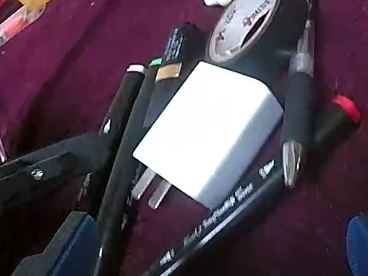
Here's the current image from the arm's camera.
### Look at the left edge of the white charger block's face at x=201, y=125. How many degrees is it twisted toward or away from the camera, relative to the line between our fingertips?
29° away.

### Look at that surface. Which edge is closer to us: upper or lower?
Lower.

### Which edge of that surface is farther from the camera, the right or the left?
Left.

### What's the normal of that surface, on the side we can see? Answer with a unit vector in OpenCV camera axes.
(-0.54, -0.45, -0.71)

